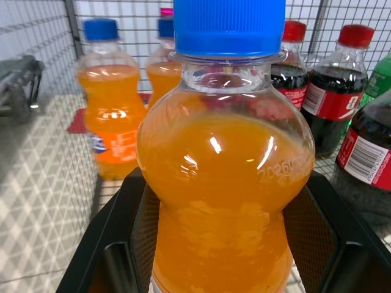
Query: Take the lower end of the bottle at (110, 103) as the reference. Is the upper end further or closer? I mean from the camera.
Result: closer
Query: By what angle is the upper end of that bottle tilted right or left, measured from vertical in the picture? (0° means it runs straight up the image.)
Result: left by 6 deg
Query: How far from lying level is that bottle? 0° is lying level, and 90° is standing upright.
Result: 73 deg
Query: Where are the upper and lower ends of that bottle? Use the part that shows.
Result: (102, 18) and (119, 178)
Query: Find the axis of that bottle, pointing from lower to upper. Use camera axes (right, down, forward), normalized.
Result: (0.00, -0.95, -0.32)
